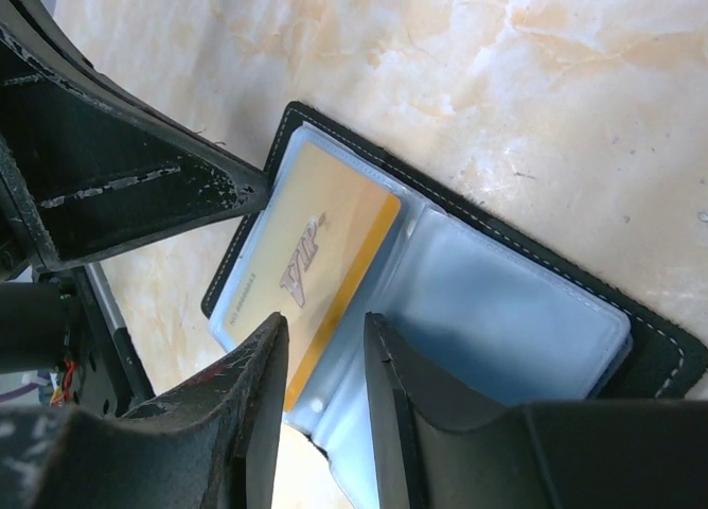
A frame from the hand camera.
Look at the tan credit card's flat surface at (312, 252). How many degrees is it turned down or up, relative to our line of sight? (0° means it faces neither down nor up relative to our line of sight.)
7 deg up.

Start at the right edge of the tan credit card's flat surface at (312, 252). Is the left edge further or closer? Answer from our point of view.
Further.

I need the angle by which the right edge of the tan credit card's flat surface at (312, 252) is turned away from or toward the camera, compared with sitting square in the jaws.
43 deg toward the camera.

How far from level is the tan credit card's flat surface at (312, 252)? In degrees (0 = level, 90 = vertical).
3 deg.

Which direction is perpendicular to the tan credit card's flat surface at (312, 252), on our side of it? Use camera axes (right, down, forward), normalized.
[-0.66, -0.09, -0.75]

